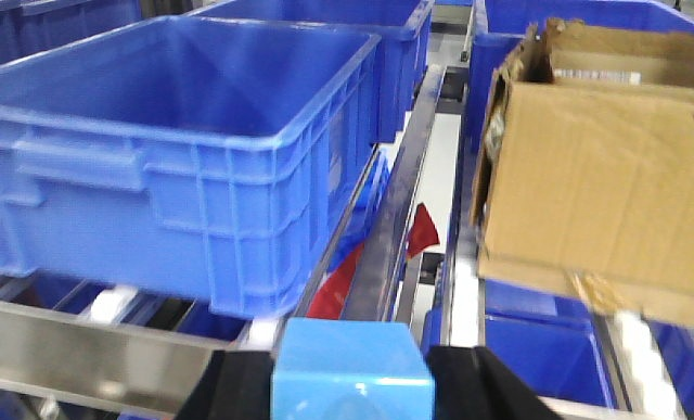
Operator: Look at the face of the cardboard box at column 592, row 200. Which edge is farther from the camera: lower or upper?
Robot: lower
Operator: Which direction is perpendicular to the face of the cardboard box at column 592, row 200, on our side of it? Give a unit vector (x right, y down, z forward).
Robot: [-0.33, 0.43, -0.84]
